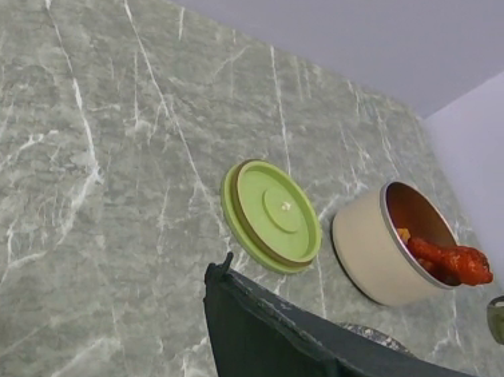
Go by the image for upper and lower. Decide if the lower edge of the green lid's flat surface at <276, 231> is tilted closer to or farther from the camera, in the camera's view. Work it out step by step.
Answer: Normal (right, down, forward): [0.66, -0.45, -0.60]
Result: closer
